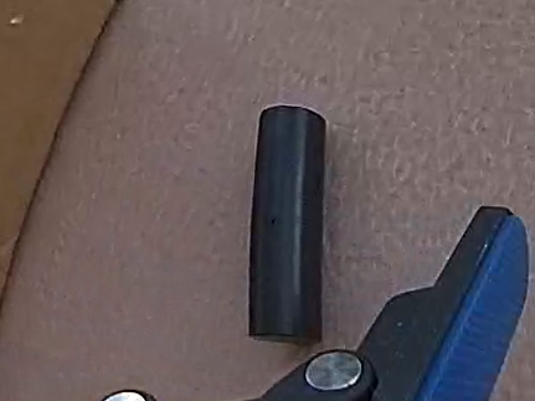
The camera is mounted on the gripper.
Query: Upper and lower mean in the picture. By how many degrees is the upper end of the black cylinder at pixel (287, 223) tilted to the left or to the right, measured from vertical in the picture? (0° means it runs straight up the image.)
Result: 2° right
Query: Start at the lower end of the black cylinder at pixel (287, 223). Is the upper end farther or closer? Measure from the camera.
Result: Farther
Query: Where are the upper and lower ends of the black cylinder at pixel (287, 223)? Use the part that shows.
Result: (293, 106) and (287, 341)
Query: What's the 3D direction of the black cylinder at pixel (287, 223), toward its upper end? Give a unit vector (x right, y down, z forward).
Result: [0.07, -0.96, 0.27]
